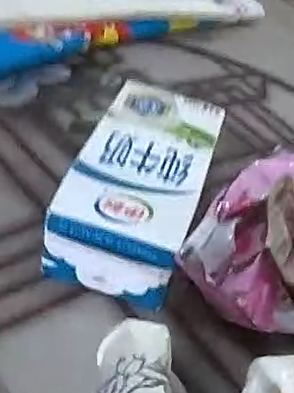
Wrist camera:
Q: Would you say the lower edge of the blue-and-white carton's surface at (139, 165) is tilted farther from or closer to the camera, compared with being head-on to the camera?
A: closer
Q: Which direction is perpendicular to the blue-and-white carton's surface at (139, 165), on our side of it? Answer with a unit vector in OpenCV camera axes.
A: x=0.20, y=-0.73, z=-0.65
